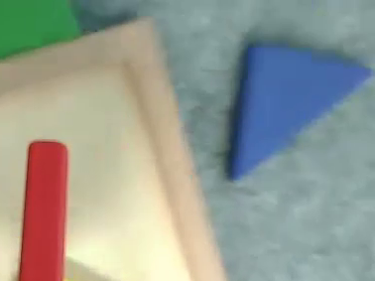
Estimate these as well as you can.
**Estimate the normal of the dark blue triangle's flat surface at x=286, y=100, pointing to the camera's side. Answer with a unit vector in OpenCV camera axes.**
(0.38, -0.10, -0.92)

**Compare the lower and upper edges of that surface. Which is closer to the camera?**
Lower.

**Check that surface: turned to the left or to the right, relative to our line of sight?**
Right.

